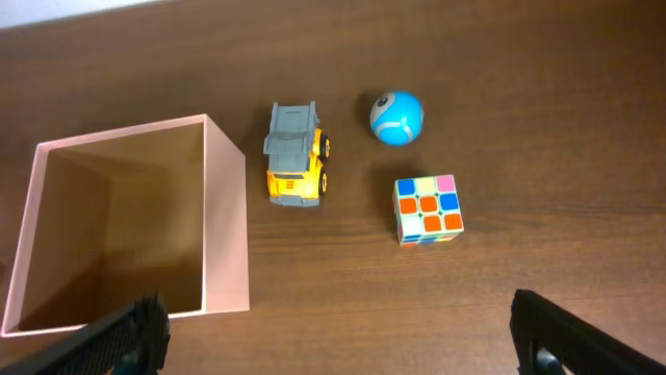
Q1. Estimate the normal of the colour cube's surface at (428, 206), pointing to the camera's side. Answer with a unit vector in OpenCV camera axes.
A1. (-0.12, -0.31, -0.94)

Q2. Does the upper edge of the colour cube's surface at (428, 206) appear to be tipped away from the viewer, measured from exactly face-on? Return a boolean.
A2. true

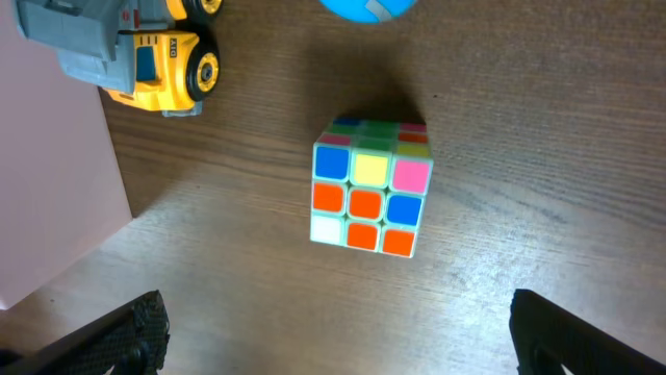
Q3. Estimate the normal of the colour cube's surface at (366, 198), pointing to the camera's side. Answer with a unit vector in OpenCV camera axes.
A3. (-0.21, 0.42, -0.88)

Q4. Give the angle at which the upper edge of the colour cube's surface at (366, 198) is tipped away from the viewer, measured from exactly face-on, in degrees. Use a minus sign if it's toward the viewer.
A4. -27

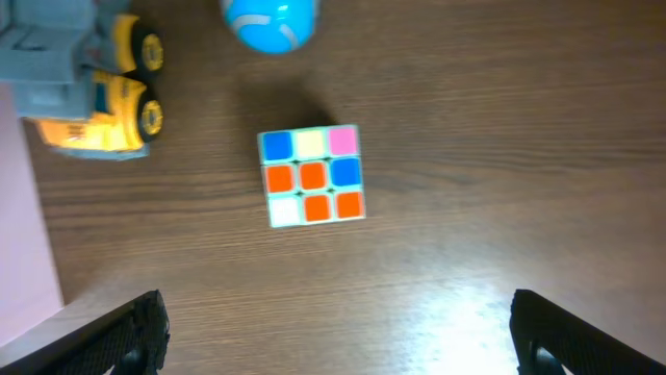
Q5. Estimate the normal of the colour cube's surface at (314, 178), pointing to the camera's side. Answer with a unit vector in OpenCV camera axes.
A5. (0.07, 0.09, -0.99)

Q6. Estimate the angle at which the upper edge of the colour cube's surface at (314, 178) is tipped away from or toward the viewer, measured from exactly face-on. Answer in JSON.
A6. {"direction": "toward", "degrees": 4}

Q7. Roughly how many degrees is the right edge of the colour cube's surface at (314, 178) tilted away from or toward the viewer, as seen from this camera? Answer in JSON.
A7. {"direction": "away", "degrees": 1}

